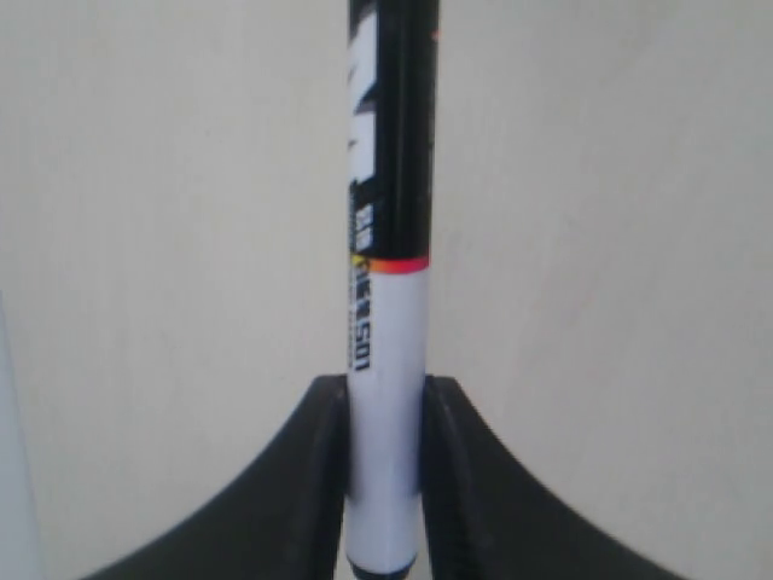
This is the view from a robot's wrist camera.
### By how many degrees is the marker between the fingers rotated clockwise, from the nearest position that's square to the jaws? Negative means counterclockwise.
1

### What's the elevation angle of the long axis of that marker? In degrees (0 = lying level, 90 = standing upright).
5 degrees

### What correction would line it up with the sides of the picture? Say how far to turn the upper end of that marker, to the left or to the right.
turn it to the left by 1 degree

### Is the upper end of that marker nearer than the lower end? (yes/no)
yes

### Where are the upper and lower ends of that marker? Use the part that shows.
(390, 0) and (380, 579)

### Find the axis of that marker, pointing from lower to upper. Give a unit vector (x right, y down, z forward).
x=0.02, y=-0.96, z=-0.28

